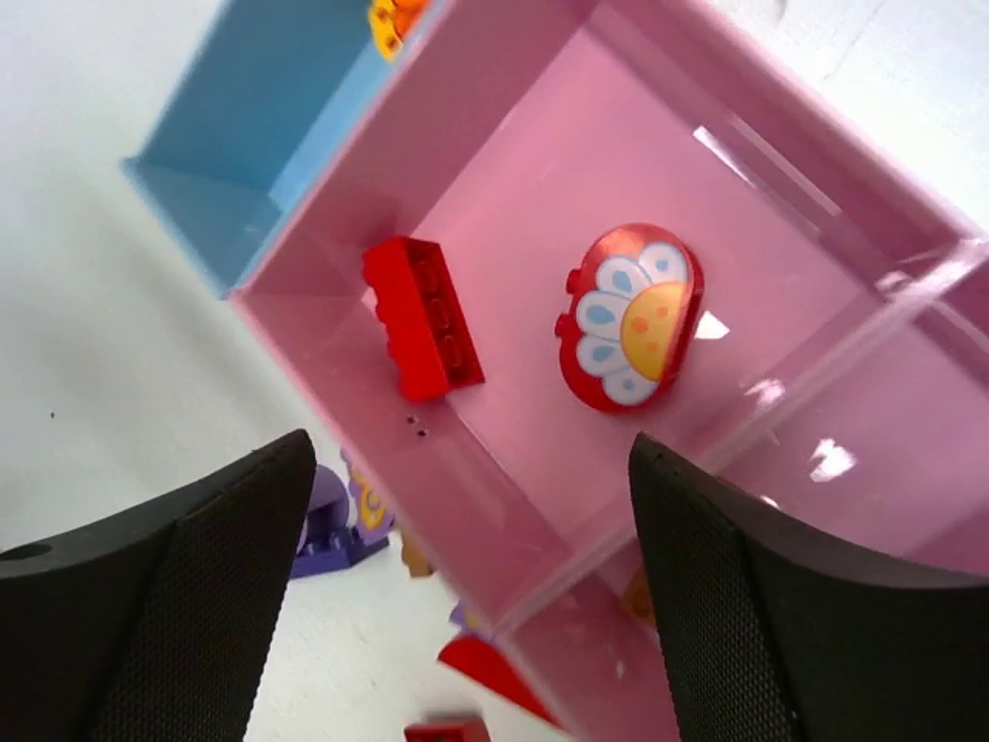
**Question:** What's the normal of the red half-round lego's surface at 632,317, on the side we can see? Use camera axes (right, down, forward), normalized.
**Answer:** (-0.39, 0.08, -0.92)

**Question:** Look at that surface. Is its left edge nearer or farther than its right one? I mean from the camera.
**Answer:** farther

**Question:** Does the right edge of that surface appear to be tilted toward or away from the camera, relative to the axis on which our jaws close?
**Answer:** toward

